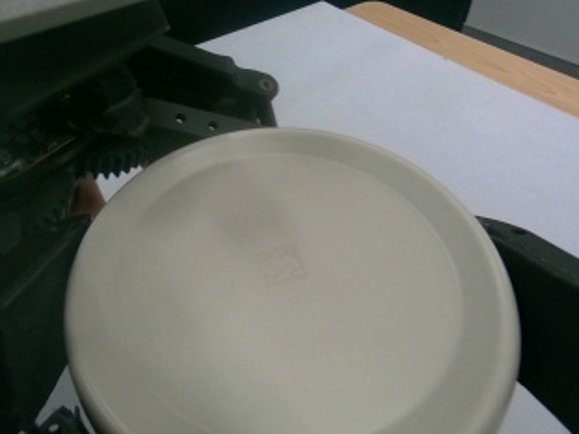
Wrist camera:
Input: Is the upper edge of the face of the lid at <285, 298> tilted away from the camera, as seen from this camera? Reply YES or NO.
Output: YES
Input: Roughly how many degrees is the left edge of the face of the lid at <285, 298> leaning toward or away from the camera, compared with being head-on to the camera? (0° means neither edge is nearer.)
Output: Toward by 7 degrees
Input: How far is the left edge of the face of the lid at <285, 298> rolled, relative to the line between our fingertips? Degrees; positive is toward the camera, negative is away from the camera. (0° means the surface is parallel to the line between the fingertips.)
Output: 0
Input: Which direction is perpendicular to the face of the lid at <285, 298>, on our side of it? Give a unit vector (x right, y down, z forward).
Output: [0.12, -0.59, -0.80]
